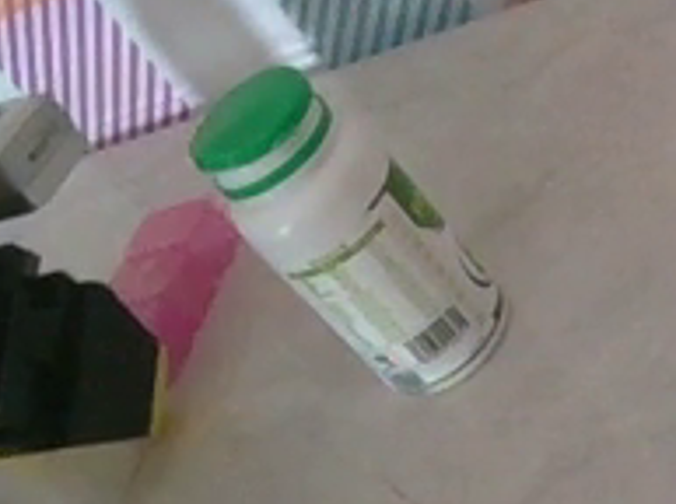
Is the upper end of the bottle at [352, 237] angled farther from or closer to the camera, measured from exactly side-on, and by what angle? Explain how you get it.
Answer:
Ends: upper [224, 97]; lower [473, 370]
Axis, lower to upper (right, down, forward): [-0.61, -0.67, -0.42]
Result: Closer by 25°
